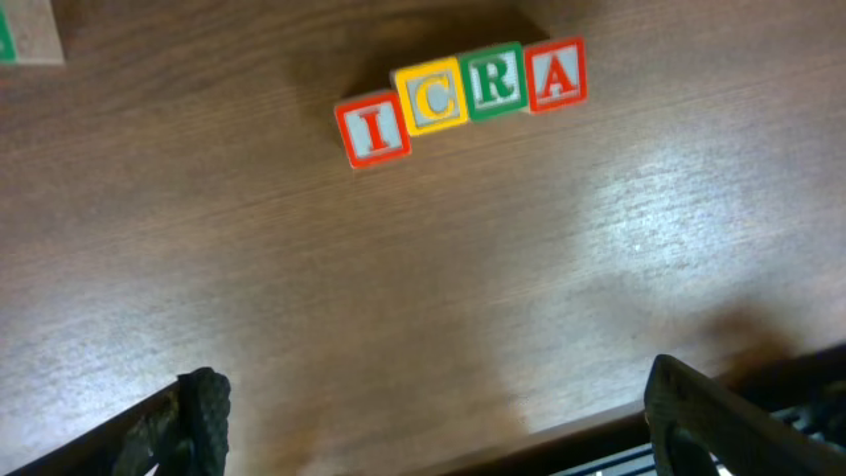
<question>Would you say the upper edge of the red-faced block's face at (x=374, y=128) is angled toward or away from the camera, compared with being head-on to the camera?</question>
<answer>toward</answer>
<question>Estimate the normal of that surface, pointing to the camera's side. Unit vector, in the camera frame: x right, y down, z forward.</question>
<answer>x=0.17, y=0.38, z=-0.91</answer>
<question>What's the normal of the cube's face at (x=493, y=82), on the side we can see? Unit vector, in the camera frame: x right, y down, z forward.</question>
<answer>x=0.14, y=0.37, z=-0.92</answer>
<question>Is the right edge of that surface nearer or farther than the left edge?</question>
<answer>farther</answer>
